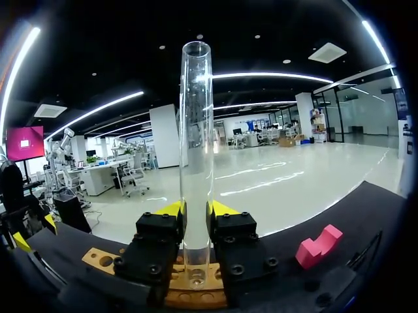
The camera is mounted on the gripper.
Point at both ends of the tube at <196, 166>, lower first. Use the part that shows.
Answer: <198, 289> and <197, 42>
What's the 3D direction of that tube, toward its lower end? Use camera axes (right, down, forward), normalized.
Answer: (0.00, 1.00, 0.04)
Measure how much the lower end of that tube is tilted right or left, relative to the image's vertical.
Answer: 0 degrees.
